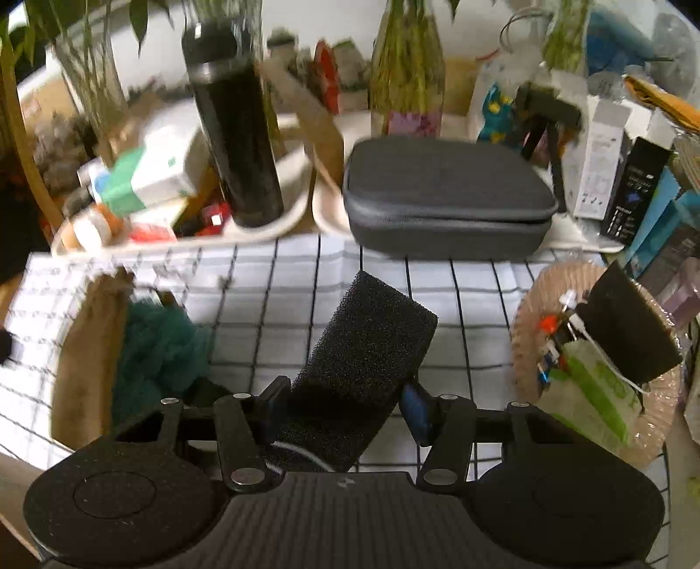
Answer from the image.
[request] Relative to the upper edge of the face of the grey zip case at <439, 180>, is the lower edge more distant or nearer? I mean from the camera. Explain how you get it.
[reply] Normal (right, down, forward): x=-0.10, y=-0.63, z=-0.77
Result: nearer
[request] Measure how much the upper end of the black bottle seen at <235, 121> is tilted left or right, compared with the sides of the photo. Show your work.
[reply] Ends: upper <207, 19>; lower <267, 224>
Result: left by 16 degrees
